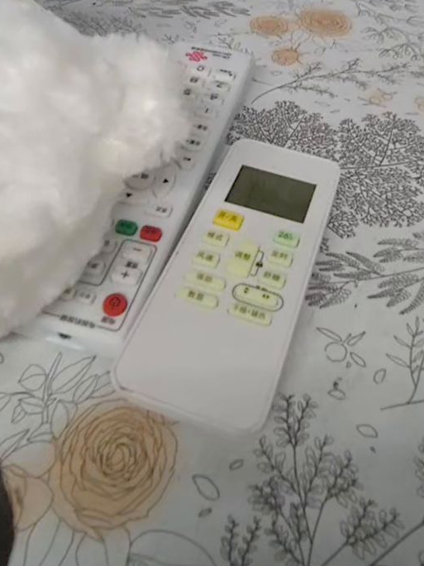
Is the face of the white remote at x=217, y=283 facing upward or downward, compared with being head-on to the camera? upward
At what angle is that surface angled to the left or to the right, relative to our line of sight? to the right by 2 deg
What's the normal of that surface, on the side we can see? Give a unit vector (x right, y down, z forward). (0.02, -0.61, -0.79)
